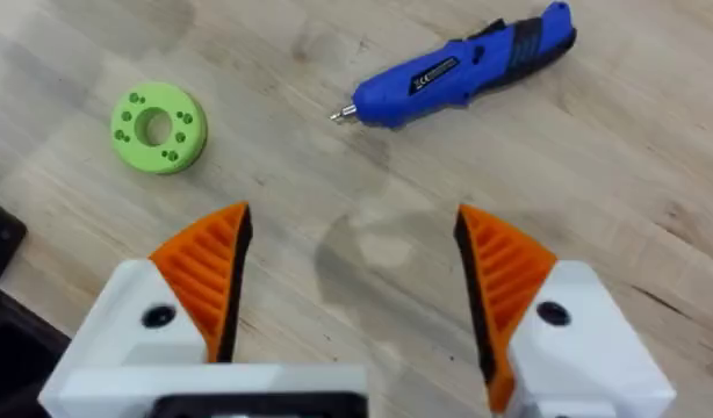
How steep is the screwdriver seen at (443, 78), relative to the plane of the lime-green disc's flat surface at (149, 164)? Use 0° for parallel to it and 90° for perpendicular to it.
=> 1°
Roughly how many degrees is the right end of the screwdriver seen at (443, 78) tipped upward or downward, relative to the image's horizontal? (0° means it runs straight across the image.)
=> up by 21°
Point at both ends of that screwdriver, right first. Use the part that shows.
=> (574, 26) and (331, 121)
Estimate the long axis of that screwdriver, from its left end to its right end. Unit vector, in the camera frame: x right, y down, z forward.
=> [0.93, -0.35, -0.04]
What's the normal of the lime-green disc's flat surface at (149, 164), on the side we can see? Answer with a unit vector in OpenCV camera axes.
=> [-0.05, 0.01, -1.00]
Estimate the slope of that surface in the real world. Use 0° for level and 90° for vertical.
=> 0°
